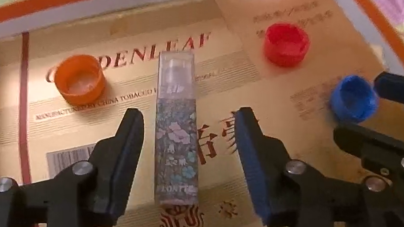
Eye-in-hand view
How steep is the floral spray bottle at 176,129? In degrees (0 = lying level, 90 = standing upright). 2°
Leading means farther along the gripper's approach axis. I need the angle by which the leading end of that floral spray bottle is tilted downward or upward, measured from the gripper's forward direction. Up by 38°
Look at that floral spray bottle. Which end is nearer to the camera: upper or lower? Lower
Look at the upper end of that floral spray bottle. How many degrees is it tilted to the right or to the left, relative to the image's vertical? 0°
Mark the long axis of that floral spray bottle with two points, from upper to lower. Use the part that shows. 176,51 and 177,207
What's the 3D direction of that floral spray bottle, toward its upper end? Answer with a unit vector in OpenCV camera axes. [-0.04, -0.93, 0.37]
